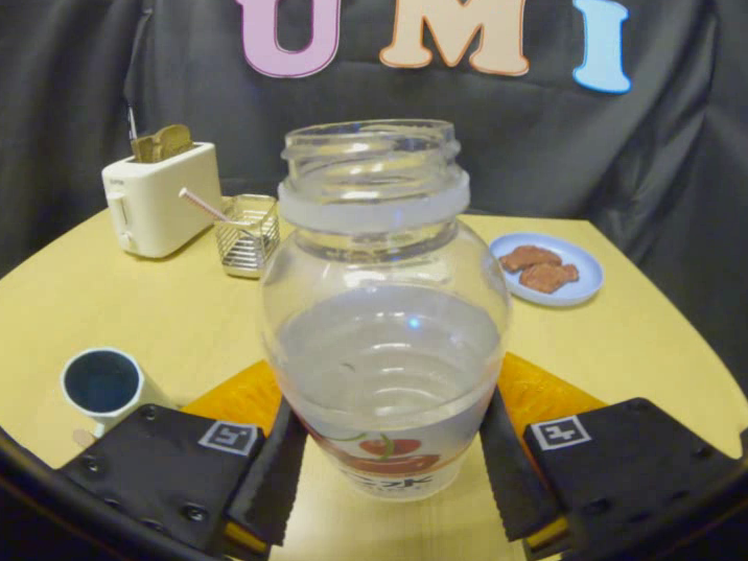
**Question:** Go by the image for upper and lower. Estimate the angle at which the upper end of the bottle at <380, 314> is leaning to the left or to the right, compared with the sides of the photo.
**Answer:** left by 3 deg

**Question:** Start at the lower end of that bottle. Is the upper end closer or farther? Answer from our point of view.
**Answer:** closer

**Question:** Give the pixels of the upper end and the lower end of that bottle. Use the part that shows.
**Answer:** <372, 120> and <395, 501>

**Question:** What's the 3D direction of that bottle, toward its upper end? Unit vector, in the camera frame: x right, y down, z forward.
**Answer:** [-0.04, -0.98, -0.21]

